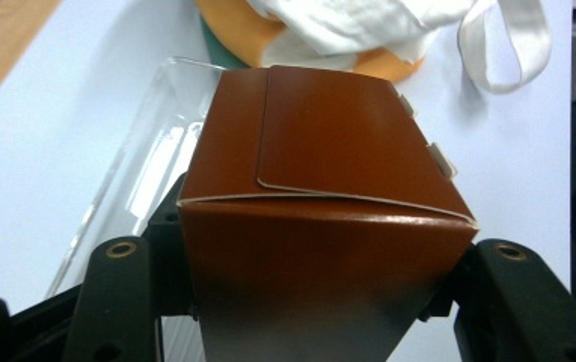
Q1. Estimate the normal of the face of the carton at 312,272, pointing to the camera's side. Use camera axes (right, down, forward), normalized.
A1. (0.04, 0.62, -0.79)

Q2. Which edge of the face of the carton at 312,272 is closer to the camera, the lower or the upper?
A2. Upper

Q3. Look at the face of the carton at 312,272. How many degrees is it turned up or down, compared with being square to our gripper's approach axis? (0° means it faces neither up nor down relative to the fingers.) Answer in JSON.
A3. {"direction": "down", "degrees": 21}

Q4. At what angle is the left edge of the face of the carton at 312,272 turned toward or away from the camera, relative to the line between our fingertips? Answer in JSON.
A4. {"direction": "away", "degrees": 1}

